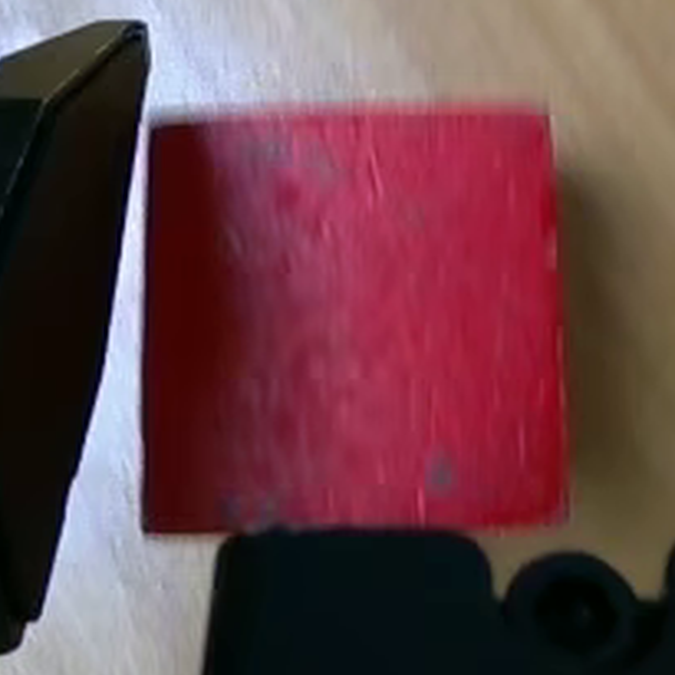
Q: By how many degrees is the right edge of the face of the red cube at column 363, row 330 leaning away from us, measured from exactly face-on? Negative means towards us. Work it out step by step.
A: Normal (right, down, forward): x=-0.11, y=-0.02, z=-0.99
Result: -5
